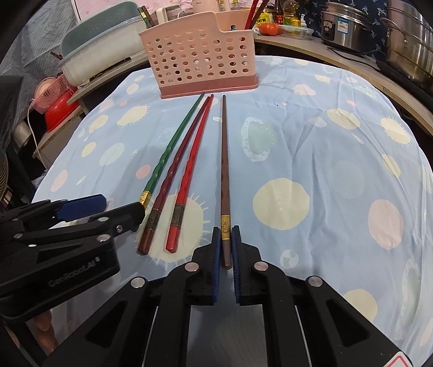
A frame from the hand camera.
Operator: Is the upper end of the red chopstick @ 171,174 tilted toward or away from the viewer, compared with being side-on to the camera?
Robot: Away.
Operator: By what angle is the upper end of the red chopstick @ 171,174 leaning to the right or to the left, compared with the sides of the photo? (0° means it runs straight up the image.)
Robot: Right by 23 degrees.
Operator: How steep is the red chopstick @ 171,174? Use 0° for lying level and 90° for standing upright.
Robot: 2 degrees.
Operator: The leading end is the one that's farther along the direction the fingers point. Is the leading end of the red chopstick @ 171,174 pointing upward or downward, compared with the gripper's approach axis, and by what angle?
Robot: Up by 42 degrees.
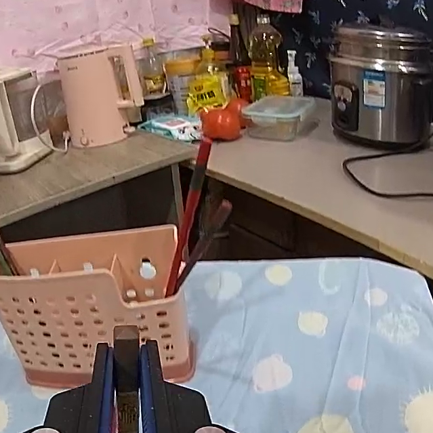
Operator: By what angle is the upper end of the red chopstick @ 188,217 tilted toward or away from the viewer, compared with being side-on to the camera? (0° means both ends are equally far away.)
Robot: Toward by 26 degrees.
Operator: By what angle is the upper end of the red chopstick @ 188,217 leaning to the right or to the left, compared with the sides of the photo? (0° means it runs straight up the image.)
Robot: Right by 14 degrees.
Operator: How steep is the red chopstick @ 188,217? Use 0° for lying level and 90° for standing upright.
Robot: 69 degrees.
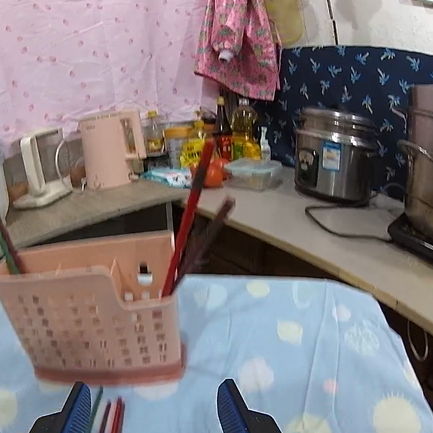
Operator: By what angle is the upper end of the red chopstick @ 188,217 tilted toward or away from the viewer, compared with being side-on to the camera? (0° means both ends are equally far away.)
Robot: Toward by 21 degrees.
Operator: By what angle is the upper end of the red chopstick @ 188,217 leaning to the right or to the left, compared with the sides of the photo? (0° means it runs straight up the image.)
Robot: Right by 17 degrees.
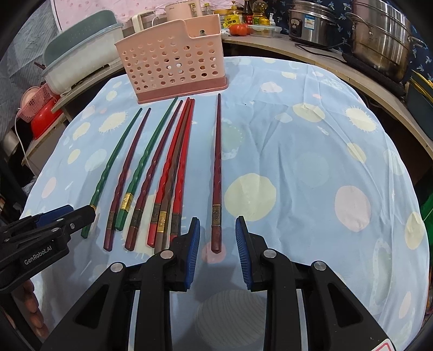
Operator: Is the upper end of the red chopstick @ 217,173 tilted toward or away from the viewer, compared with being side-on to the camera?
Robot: Away.
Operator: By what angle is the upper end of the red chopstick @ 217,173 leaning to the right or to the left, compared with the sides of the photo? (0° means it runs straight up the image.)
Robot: Right by 1 degree.
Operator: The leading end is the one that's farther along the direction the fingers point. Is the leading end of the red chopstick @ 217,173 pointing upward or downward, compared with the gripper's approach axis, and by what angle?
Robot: Up by 41 degrees.
